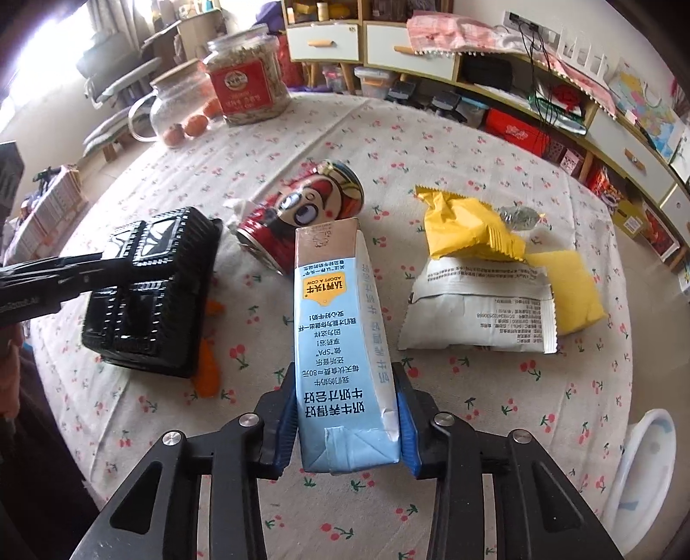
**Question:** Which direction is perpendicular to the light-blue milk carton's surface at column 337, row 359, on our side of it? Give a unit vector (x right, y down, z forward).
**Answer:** x=-0.13, y=-0.55, z=-0.83

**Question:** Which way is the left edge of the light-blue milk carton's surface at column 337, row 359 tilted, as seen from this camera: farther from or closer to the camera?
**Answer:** farther from the camera

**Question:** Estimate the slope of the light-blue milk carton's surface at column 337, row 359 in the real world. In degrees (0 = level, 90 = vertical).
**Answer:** 6 deg

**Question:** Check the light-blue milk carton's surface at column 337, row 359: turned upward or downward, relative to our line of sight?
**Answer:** upward

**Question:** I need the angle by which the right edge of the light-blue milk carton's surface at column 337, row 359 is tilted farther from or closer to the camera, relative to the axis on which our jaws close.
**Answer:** closer to the camera by 7 deg

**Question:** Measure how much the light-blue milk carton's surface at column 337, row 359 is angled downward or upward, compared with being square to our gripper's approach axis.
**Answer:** upward by 43 deg

